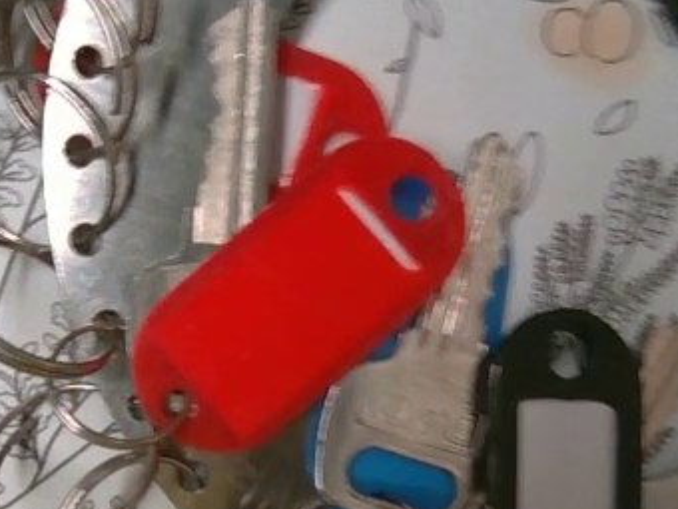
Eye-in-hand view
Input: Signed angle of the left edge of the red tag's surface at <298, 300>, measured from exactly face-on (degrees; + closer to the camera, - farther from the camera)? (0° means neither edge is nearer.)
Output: 5
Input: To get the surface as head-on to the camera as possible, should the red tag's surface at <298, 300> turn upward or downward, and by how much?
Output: turn it 5 degrees down
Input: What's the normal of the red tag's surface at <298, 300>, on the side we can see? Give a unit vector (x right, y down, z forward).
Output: x=0.14, y=-0.15, z=-0.98
